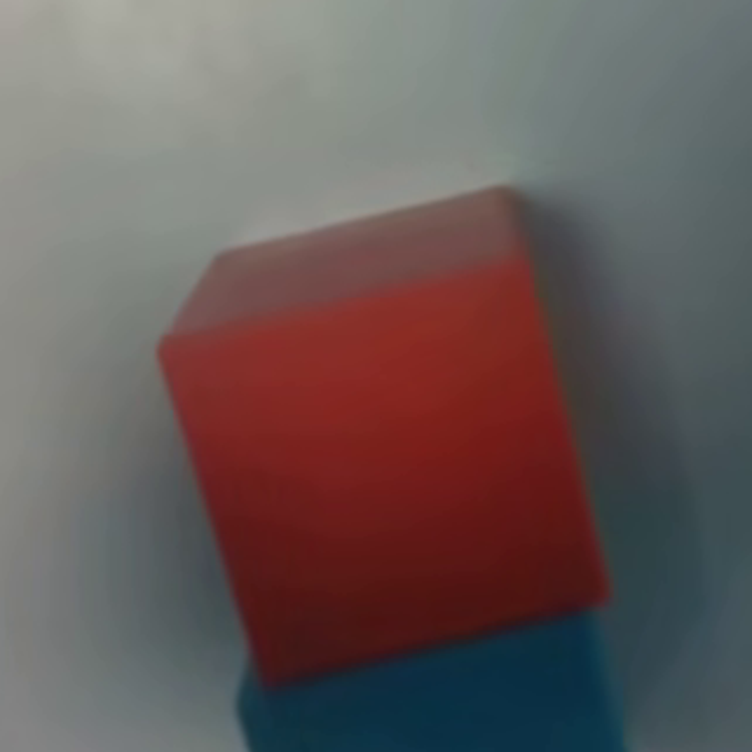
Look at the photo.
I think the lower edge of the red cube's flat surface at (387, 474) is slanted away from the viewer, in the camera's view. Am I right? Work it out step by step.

Normal (right, down, forward): x=0.02, y=0.27, z=-0.96
Result: Yes.

